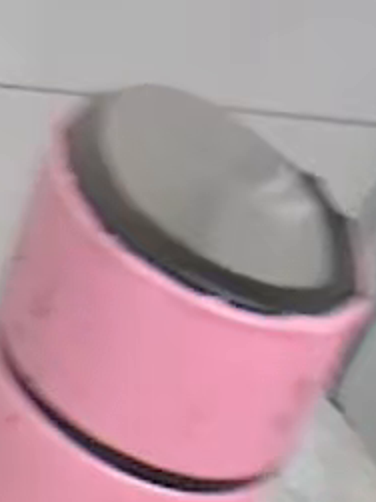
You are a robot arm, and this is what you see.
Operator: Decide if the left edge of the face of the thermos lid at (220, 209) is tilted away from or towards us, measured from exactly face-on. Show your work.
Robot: Normal (right, down, forward): [0.42, -0.80, -0.43]
Result: Towards.
